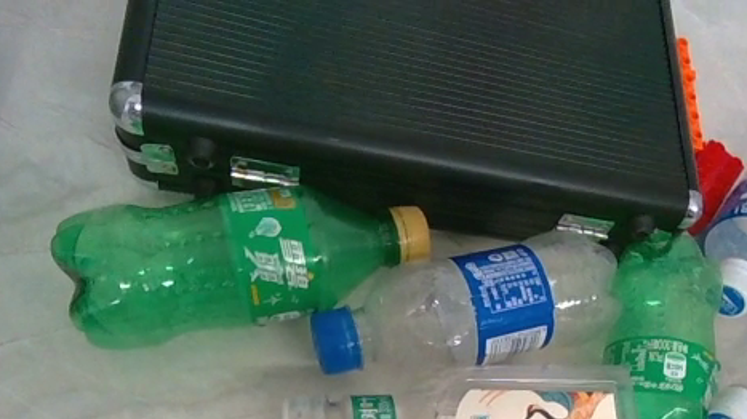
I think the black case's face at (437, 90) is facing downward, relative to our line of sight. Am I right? No
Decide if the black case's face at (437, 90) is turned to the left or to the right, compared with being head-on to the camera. Right
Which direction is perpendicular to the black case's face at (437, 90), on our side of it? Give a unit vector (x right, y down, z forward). [0.17, -0.52, -0.84]
